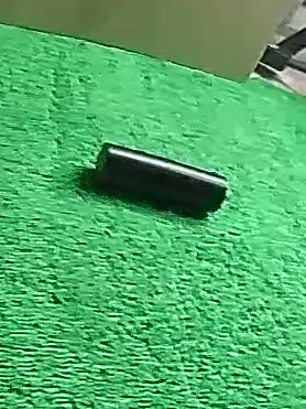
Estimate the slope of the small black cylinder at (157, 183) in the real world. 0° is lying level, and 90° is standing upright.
1°.
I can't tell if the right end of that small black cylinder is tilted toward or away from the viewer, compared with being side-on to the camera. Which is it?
Away.
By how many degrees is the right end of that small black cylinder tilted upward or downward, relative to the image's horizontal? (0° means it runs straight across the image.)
Down by 16°.
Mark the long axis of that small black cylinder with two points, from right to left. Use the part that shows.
(225, 203) and (89, 165)
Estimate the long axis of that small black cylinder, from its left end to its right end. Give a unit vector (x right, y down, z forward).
[0.92, 0.26, 0.29]
